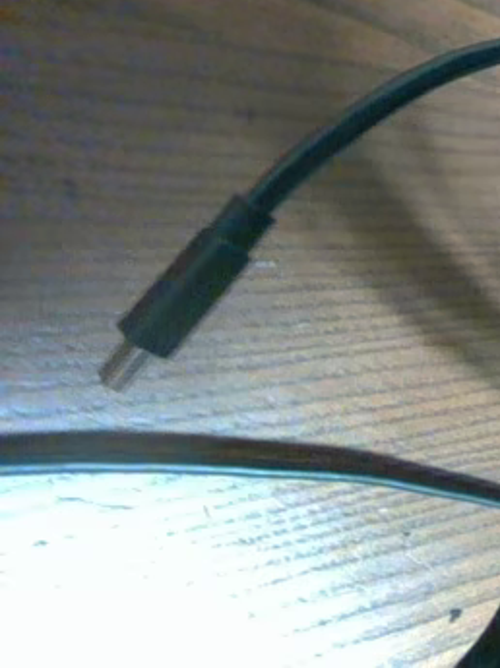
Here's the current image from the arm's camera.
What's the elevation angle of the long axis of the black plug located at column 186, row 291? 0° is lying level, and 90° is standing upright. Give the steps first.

Ends: upper column 258, row 206; lower column 106, row 385
Axis, lower to upper (right, down, forward): [0.56, -0.83, 0.01]
Up: [0.20, 0.12, -0.97]
Result: 0°.

